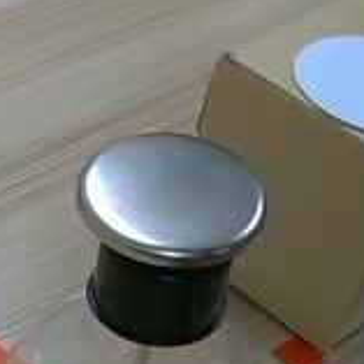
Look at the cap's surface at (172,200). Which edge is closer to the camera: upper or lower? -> lower
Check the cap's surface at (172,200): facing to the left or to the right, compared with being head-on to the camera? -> right
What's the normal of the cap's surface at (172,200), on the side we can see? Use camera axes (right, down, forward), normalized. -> x=0.12, y=-0.71, z=-0.69
